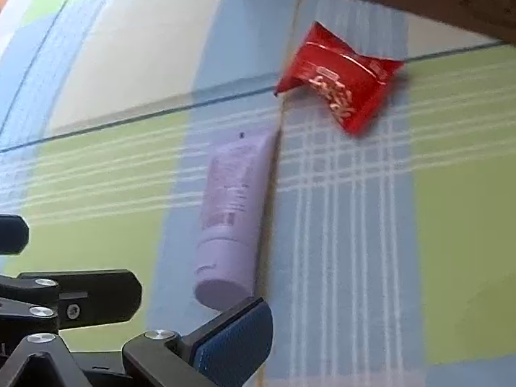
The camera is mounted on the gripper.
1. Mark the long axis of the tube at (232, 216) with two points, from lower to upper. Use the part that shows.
(219, 311) and (249, 121)
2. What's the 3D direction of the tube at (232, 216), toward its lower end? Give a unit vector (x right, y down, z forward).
[-0.10, 0.75, -0.66]
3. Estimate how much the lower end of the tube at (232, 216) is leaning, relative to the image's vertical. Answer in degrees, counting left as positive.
9
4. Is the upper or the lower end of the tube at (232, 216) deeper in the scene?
Upper.
